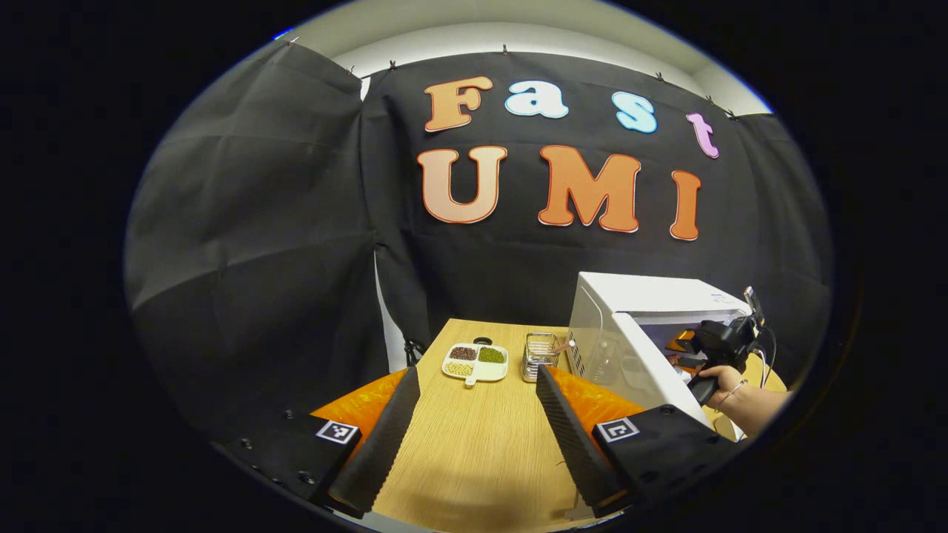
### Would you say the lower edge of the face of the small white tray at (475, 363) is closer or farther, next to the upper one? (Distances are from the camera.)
Closer.

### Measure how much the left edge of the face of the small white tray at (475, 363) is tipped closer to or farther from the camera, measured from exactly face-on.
6 deg closer.

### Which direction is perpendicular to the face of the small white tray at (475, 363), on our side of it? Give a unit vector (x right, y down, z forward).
x=0.06, y=-0.97, z=-0.25

